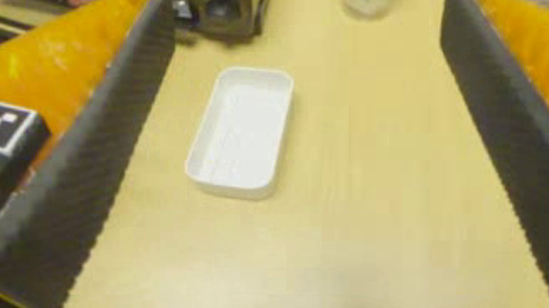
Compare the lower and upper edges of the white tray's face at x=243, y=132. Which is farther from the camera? upper
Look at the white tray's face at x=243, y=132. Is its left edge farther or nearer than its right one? farther
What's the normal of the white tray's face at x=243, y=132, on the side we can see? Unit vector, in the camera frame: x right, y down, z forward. x=-0.13, y=-0.43, z=-0.89
